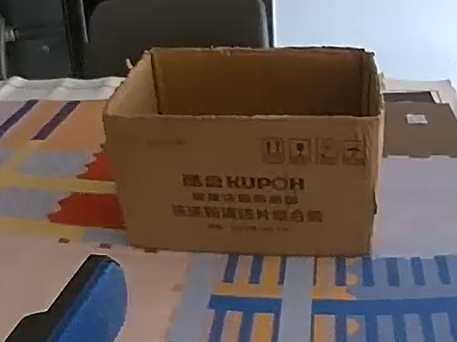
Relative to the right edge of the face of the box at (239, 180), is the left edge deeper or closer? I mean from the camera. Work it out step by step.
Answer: Normal (right, down, forward): [-0.17, 0.59, -0.79]
Result: deeper
